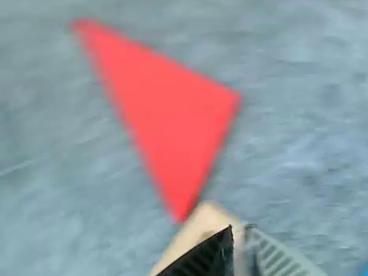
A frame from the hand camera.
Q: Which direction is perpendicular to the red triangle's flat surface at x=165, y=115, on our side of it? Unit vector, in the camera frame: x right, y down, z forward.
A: x=-0.27, y=0.21, z=-0.94
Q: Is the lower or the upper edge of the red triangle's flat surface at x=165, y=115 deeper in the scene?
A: Lower
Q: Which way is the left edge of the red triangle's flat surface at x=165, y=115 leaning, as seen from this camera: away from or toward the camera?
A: Away
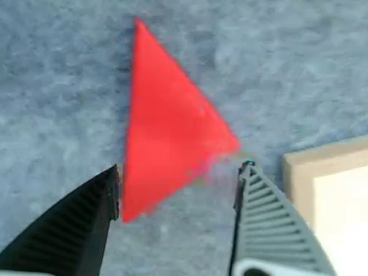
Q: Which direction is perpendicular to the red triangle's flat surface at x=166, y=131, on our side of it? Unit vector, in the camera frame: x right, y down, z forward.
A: x=0.21, y=0.47, z=-0.86
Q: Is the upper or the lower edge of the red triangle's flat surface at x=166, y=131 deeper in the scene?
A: Lower
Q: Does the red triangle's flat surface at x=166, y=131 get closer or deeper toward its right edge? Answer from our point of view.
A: Deeper
